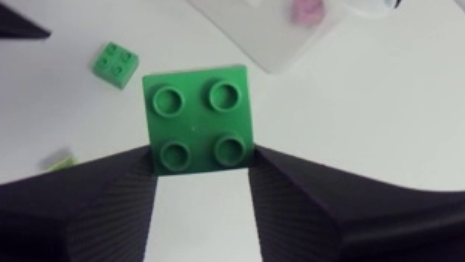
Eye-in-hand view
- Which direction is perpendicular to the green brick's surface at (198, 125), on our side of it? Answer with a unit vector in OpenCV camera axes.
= [0.09, 0.09, -0.99]
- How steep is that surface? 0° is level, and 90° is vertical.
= 21 degrees
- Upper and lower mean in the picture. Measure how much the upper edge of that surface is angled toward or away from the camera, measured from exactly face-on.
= Toward by 4 degrees
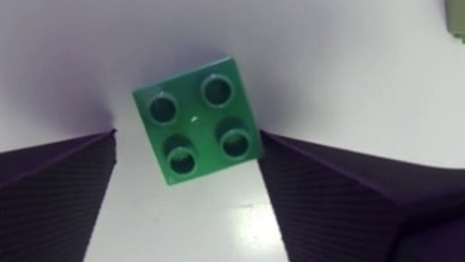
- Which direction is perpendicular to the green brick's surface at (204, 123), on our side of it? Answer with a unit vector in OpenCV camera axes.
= [0.09, 0.24, -0.97]
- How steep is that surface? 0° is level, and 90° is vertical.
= 1 degree
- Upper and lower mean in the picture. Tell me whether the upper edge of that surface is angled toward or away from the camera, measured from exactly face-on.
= Toward
